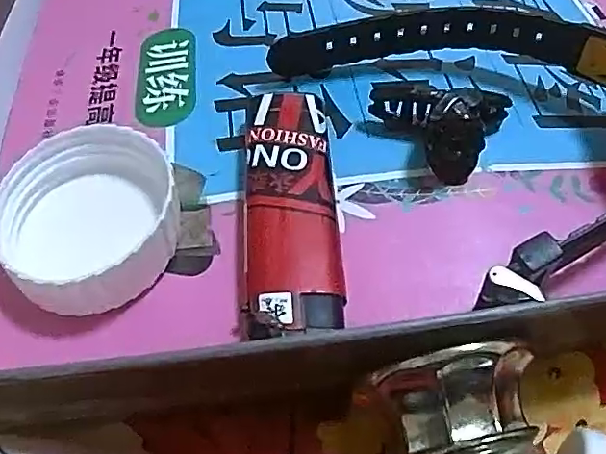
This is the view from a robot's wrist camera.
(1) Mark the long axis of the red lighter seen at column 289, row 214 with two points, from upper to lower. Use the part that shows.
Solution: column 288, row 91 and column 294, row 336
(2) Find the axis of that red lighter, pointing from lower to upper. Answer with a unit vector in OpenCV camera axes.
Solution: (-0.04, -0.82, 0.57)
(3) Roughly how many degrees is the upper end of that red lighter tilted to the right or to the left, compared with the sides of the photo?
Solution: To the left by 2°
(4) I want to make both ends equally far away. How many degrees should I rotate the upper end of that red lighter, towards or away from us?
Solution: Turn it towards us by 38°
